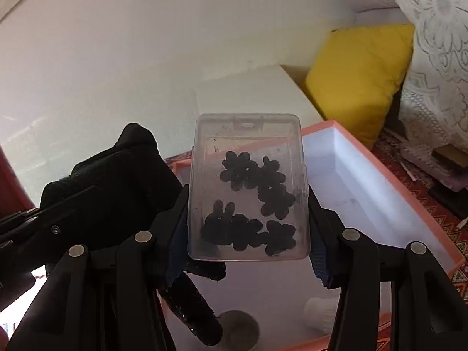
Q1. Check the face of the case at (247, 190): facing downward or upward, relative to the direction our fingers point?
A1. Up

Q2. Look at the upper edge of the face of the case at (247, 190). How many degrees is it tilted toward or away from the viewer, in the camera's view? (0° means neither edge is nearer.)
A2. Away by 13°

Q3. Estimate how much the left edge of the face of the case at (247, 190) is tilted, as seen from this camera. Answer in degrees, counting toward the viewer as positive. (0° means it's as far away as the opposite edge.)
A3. -2

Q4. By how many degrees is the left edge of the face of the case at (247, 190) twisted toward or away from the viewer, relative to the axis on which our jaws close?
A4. Away by 2°

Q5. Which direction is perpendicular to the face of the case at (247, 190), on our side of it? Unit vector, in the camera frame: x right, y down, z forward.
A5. [-0.08, -0.28, -0.96]

